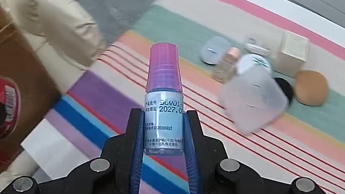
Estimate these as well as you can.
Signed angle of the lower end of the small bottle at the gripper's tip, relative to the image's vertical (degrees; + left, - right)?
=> 1
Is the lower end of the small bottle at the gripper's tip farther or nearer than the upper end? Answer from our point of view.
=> Nearer.
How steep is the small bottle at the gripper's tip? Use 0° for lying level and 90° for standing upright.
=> 3 degrees.
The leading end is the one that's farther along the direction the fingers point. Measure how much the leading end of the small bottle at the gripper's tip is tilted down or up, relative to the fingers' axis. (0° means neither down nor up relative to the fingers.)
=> 41 degrees up.
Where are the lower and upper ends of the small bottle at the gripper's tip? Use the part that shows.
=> (161, 155) and (163, 42)
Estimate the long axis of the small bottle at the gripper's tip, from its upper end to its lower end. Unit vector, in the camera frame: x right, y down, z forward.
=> [0.01, 0.91, -0.41]
